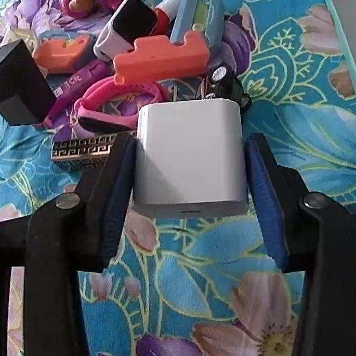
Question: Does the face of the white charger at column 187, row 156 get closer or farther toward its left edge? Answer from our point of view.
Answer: farther

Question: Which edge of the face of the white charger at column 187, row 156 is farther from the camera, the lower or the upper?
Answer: upper

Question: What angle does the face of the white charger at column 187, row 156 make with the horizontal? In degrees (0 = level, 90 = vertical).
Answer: 6 deg

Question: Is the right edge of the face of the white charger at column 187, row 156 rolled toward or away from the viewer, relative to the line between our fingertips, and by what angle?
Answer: toward by 8 deg

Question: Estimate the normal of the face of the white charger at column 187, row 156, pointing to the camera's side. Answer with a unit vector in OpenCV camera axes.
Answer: x=-0.16, y=-0.30, z=-0.94

